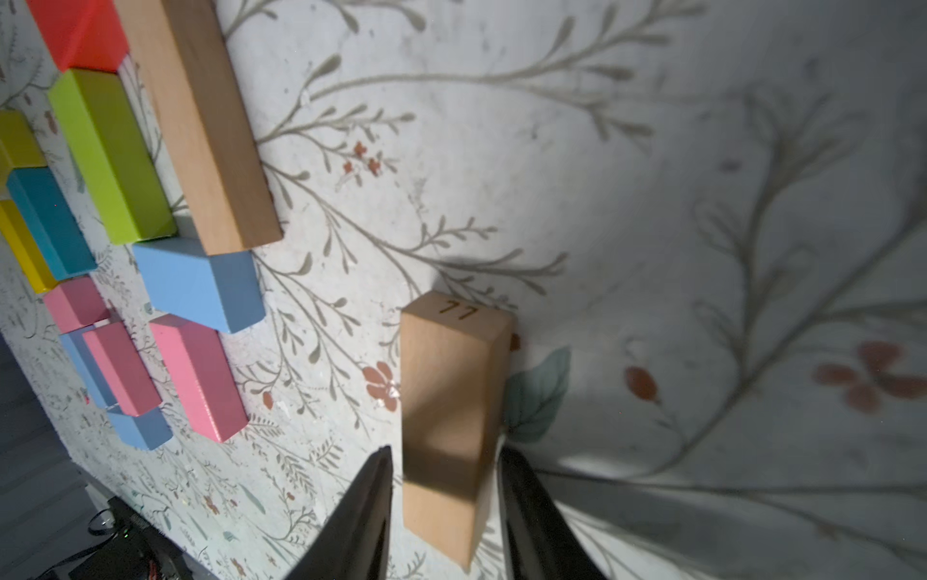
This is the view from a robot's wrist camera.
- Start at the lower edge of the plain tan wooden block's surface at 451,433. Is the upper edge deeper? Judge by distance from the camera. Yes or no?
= No
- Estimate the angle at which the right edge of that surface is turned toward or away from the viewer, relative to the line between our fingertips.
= 26° toward
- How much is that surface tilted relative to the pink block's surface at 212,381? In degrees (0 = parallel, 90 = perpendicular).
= 89°
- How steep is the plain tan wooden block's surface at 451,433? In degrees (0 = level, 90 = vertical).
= 1°
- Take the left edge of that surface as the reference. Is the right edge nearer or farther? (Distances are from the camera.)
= Nearer
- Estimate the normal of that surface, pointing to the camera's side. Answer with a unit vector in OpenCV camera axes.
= x=-0.41, y=0.32, z=-0.85
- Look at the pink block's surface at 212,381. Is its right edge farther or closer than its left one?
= Farther
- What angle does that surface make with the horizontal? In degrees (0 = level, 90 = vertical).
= 90°
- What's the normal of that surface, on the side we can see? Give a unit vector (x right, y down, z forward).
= x=0.90, y=0.04, z=-0.44
